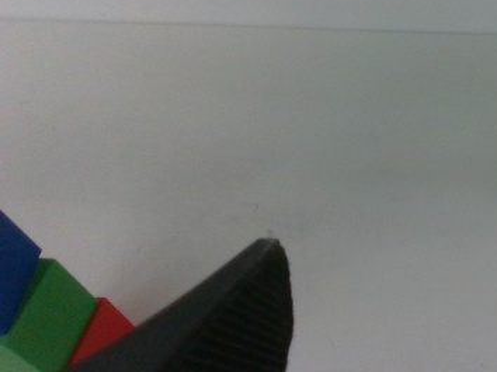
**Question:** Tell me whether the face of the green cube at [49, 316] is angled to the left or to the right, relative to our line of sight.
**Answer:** Right

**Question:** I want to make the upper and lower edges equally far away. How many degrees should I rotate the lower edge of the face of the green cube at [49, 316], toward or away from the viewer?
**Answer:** Turn it 2 degrees away from the viewer

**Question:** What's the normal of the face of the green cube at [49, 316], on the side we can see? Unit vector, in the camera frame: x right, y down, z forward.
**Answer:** [0.93, -0.09, -0.36]

